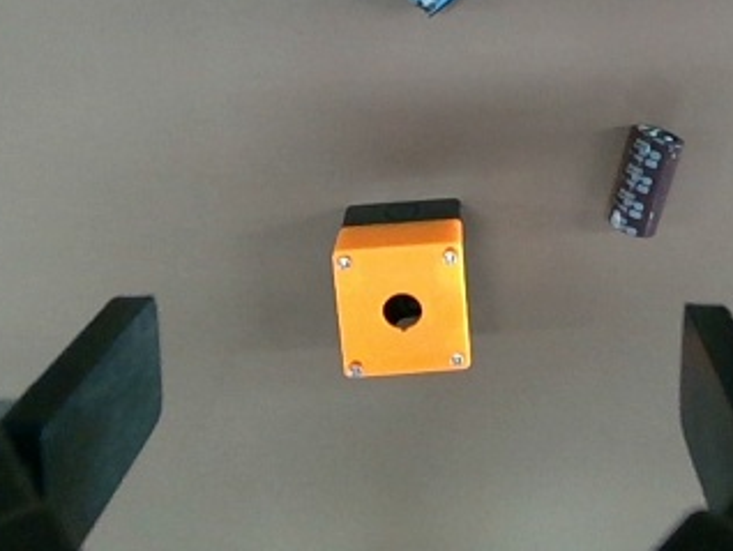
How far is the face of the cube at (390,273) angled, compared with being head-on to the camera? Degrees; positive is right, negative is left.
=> -6
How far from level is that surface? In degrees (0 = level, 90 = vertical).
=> 2 degrees.
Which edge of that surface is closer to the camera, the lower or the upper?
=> Upper.
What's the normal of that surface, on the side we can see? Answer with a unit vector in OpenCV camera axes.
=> (-0.11, 0.44, -0.89)
